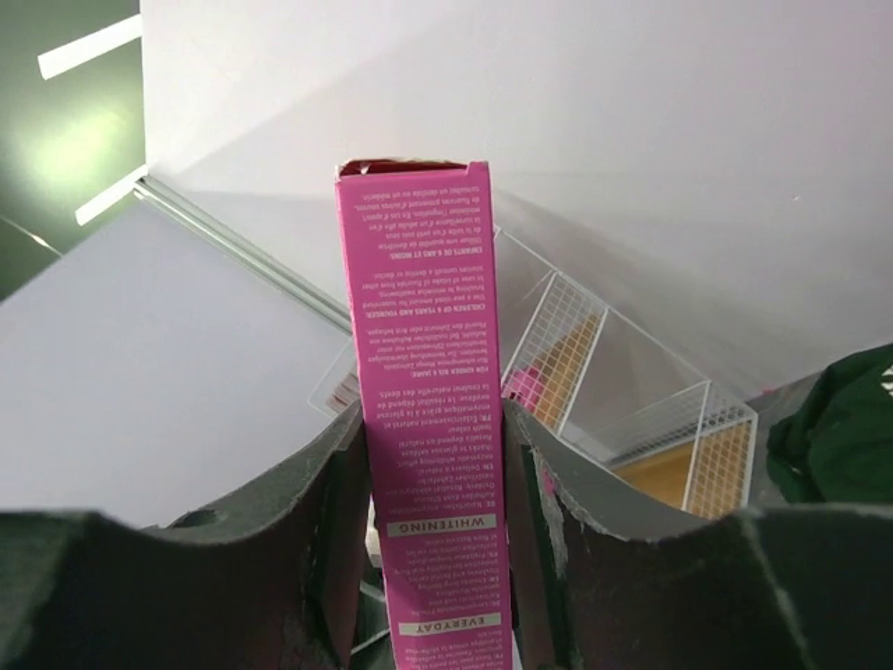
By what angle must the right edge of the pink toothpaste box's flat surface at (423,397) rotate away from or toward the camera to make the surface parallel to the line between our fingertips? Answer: turn it 2° toward the camera
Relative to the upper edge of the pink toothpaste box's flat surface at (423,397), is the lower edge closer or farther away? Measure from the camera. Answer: farther away
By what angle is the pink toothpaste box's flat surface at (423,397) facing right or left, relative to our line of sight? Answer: 0°
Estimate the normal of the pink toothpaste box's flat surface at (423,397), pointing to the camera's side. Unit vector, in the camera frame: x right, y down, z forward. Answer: [0.04, 0.26, -0.97]
